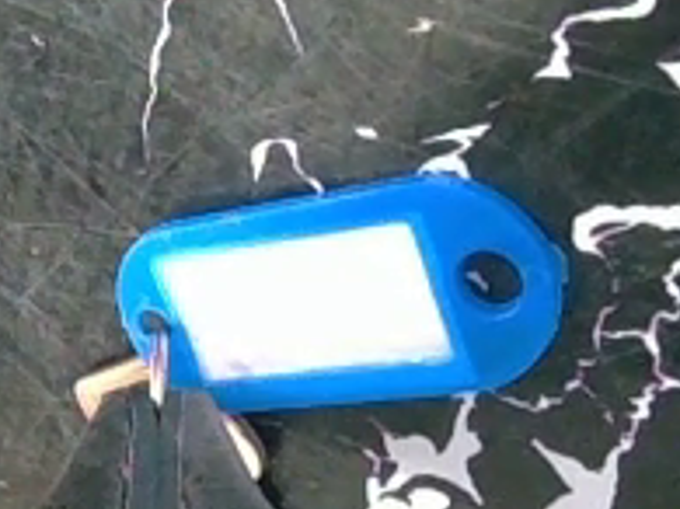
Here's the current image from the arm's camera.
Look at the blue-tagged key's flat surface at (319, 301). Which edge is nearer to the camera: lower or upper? Upper.
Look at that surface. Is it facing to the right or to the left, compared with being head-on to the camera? Left.
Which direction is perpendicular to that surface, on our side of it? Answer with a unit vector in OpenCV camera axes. (-0.44, 0.45, -0.78)
